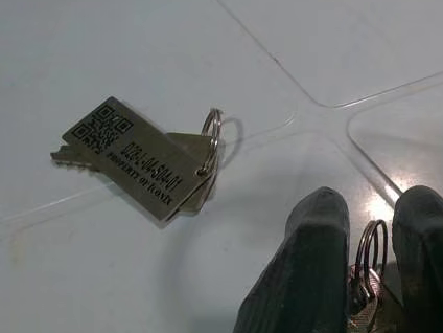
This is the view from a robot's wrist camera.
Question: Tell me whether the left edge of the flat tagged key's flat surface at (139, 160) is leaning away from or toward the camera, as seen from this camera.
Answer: Away

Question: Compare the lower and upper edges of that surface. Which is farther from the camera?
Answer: Upper

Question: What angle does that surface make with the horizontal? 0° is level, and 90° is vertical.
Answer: 5 degrees

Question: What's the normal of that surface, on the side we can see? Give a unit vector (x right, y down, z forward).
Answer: (-0.23, -0.53, -0.81)

